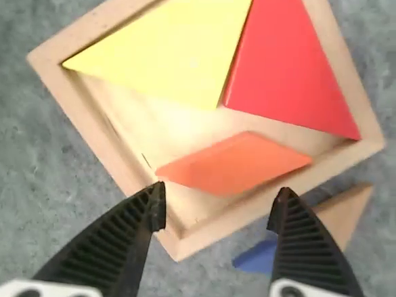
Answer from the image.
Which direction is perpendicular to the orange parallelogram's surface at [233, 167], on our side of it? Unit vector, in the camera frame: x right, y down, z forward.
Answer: (0.09, 0.30, -0.95)
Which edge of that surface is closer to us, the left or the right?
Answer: The left edge.
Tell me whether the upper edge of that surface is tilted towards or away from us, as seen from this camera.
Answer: Towards us.
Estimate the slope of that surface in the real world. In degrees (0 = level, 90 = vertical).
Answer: 0°.
